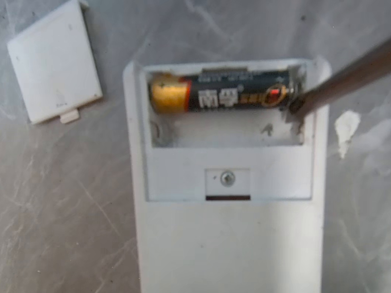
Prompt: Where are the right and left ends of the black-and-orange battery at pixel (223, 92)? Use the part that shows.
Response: (296, 88) and (149, 96)

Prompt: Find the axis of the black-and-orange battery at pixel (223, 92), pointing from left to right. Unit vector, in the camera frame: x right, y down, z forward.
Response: (0.98, -0.05, -0.21)

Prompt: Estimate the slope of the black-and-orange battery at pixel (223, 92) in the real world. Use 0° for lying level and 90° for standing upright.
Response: 17 degrees

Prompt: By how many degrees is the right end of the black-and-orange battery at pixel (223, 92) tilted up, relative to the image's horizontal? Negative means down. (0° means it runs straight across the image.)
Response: 3

